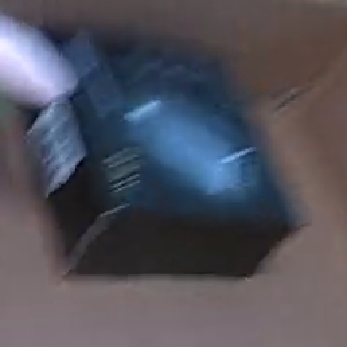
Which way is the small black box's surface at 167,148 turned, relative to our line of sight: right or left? right
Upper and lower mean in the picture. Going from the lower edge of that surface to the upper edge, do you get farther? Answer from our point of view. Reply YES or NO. YES
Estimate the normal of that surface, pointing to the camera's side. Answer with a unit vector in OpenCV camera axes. (0.51, -0.58, -0.63)
